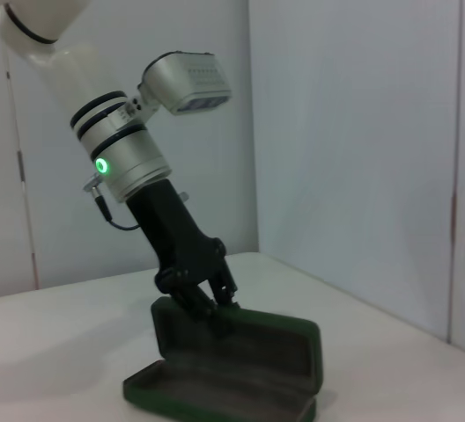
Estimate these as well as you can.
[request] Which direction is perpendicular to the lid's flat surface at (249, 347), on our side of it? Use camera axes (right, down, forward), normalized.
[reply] x=-0.49, y=0.29, z=-0.82
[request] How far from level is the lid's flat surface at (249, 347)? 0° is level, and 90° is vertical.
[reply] 85°
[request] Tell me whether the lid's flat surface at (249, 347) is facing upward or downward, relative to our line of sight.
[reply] down
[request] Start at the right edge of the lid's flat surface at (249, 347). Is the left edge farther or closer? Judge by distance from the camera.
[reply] farther
